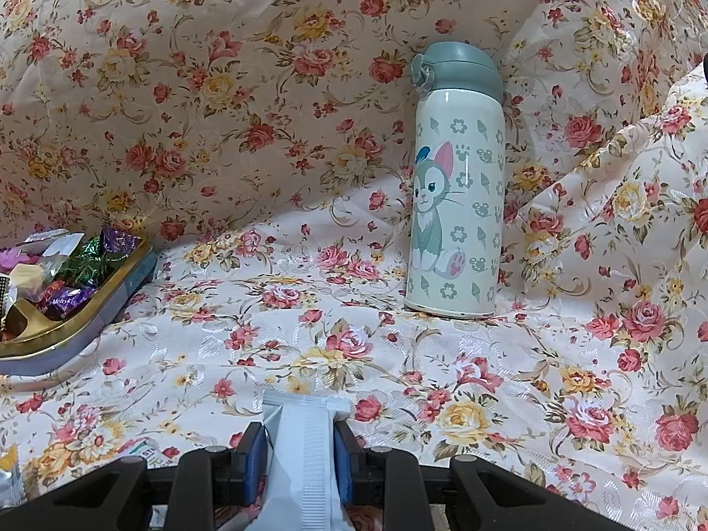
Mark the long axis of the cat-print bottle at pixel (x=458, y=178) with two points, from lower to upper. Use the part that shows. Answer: (x=447, y=316) and (x=456, y=42)
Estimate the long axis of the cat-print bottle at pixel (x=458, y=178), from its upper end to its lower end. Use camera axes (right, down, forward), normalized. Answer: (-0.07, 1.00, 0.07)
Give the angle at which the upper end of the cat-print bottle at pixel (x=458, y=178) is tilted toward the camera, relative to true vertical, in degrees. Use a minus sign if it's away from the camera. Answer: -22
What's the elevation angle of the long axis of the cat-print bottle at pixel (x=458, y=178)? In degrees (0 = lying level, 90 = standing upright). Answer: 68 degrees.
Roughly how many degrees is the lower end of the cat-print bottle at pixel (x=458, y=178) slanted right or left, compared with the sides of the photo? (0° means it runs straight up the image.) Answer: 2 degrees left.
